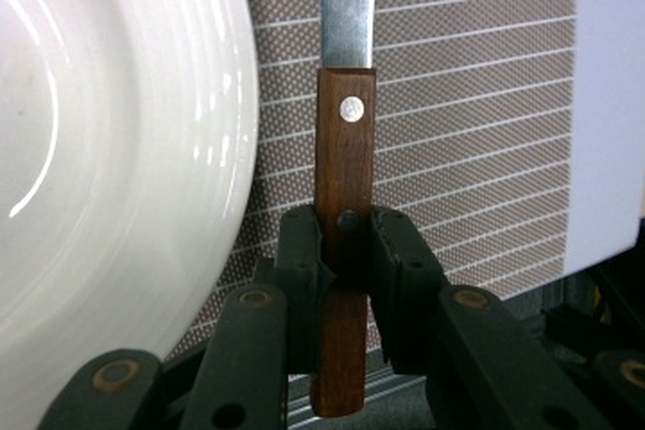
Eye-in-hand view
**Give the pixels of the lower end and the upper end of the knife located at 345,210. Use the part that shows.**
343,417 and 346,0

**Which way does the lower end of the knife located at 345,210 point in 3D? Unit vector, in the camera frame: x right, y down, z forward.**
(0.01, 0.98, 0.18)

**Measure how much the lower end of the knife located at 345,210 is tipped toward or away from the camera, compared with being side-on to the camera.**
away from the camera by 12 deg

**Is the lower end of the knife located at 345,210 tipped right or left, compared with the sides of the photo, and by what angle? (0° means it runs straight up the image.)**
0 deg

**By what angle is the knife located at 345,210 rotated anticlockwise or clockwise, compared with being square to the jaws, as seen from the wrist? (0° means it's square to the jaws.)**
anticlockwise by 1 deg

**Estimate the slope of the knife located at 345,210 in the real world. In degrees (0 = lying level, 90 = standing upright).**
5 deg

